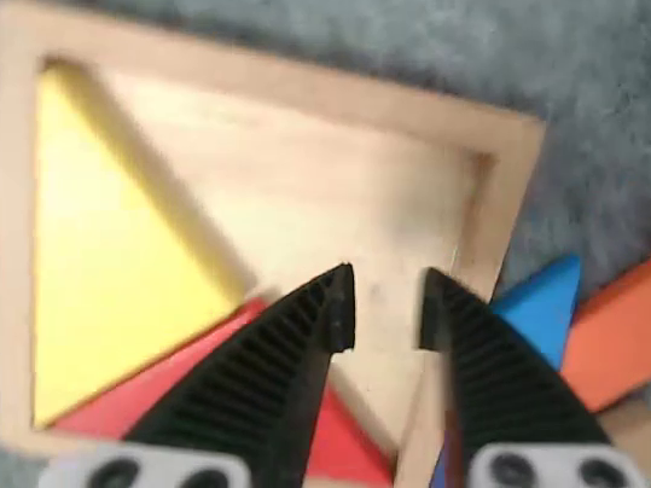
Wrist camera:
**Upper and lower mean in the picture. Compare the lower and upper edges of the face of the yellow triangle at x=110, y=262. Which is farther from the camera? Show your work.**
Normal (right, down, forward): [-0.10, 0.36, -0.93]
Result: Lower

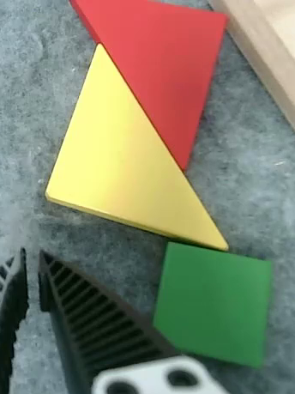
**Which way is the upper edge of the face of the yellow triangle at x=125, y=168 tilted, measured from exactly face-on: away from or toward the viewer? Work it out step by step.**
Normal (right, down, forward): [0.12, -0.27, -0.96]
Result: Away

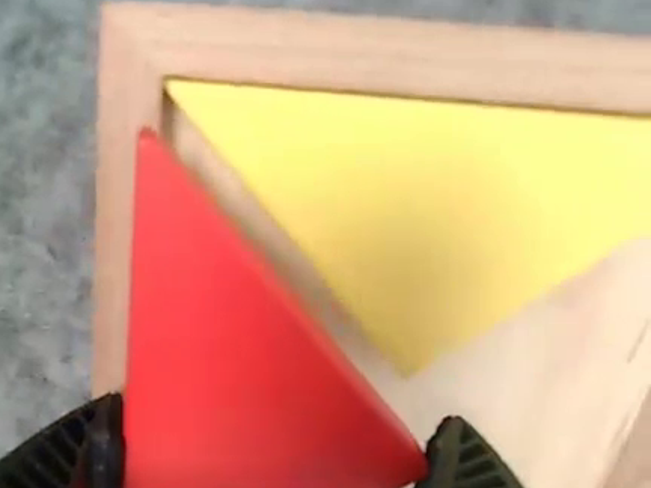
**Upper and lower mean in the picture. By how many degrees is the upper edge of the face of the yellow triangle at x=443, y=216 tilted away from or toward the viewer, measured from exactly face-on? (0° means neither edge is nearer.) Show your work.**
Normal (right, down, forward): [0.22, 0.38, -0.90]
Result: Toward by 22 degrees

